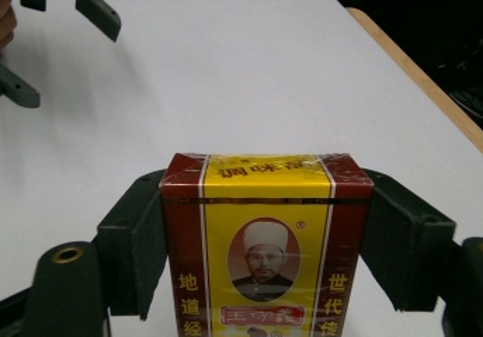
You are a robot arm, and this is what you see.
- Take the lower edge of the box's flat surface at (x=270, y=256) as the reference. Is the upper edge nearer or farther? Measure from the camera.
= nearer
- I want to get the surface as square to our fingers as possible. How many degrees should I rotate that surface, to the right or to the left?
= 0°
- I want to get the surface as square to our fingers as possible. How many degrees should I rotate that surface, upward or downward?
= turn it up by 4°
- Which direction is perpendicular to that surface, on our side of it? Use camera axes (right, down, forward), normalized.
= x=0.03, y=0.37, z=-0.93
